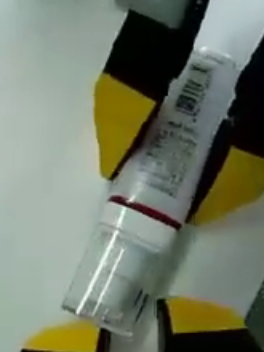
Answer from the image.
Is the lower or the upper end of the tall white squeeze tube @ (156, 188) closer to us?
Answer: Lower.
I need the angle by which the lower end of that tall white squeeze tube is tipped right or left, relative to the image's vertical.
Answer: Left by 24°.
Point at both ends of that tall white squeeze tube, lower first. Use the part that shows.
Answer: (92, 322) and (213, 50)
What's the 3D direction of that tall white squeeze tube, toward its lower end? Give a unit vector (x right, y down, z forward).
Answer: x=-0.41, y=0.87, z=-0.27
